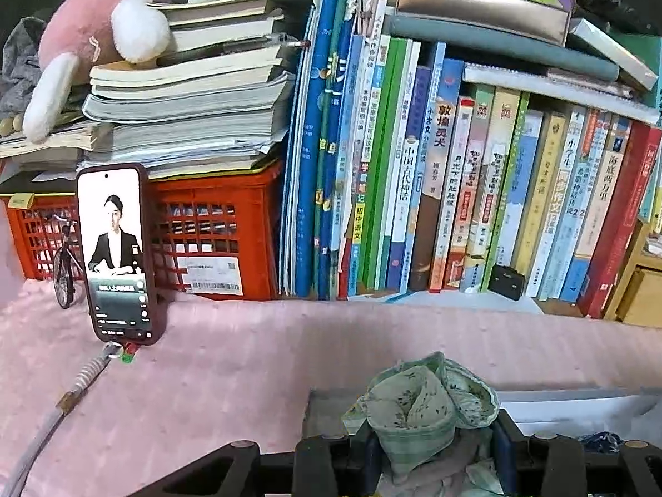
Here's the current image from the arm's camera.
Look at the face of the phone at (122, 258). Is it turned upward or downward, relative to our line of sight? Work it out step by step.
Normal (right, down, forward): [-0.06, 0.24, -0.97]
Result: downward

